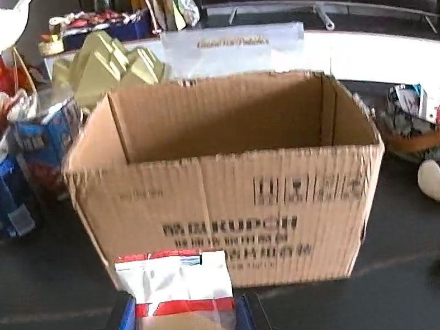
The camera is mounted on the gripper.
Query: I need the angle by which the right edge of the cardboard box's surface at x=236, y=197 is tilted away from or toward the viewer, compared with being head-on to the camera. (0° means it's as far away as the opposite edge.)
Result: 3 degrees away from the viewer
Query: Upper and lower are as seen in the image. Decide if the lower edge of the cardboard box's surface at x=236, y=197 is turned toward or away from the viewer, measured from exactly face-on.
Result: away from the viewer
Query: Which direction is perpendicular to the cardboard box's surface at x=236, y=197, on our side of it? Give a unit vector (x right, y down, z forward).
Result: [0.01, 0.60, -0.80]
